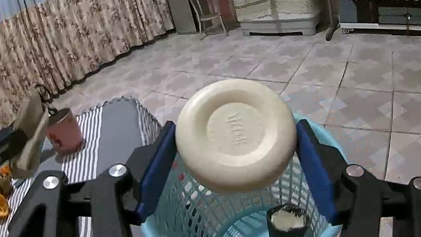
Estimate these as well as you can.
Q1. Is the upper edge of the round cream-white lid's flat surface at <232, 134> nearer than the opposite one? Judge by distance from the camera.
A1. nope

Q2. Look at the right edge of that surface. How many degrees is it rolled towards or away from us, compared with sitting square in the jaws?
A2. towards us by 3°

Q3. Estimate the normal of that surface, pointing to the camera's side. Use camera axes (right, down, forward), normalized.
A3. (-0.13, -0.43, -0.89)

